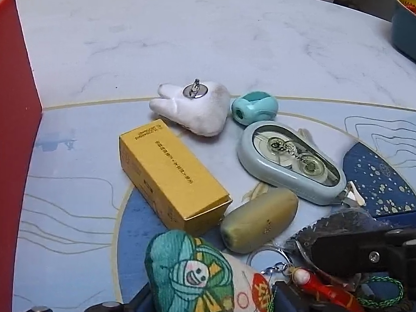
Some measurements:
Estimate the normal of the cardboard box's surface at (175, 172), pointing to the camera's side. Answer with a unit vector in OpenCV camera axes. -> (0.14, -0.64, -0.76)
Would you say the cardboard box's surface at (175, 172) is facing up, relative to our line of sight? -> yes
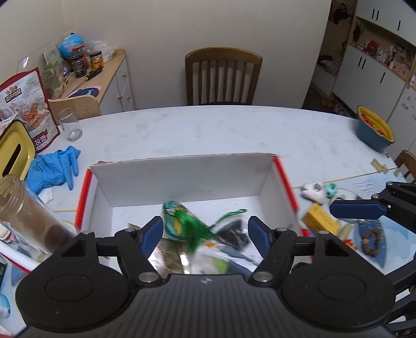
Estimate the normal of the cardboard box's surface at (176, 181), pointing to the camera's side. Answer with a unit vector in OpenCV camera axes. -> (0.15, 0.71, -0.69)
